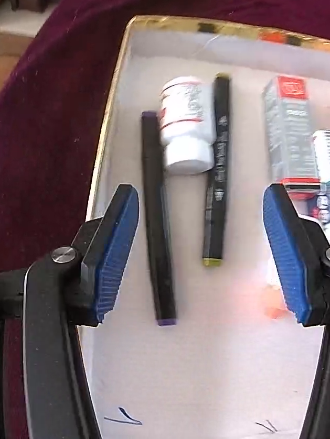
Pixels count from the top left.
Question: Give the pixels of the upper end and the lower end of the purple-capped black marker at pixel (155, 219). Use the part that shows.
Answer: (149, 111) and (166, 325)

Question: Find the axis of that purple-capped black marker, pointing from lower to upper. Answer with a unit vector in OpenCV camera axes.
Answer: (-0.08, -0.98, 0.17)

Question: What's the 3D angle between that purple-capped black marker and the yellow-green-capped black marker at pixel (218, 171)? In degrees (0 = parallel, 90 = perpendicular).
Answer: 11 degrees.

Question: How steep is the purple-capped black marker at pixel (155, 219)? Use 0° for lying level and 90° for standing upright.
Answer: 1 degree.

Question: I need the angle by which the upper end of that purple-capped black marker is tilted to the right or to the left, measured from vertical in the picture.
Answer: To the left by 4 degrees.

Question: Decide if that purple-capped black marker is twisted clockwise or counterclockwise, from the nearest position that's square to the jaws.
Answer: Counterclockwise.

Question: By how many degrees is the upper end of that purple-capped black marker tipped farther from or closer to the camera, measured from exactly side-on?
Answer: Farther from the camera by 11 degrees.

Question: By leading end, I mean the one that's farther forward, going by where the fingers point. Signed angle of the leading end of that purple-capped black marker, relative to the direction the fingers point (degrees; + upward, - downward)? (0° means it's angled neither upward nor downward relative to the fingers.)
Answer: 46

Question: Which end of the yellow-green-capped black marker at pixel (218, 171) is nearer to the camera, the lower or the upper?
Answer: The lower end.

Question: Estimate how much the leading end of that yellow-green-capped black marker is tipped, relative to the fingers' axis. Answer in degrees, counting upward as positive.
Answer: 46

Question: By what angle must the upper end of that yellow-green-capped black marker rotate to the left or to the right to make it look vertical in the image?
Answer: Turn it to the left by 4 degrees.

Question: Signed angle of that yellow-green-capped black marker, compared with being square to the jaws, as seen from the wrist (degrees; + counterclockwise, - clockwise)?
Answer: -7

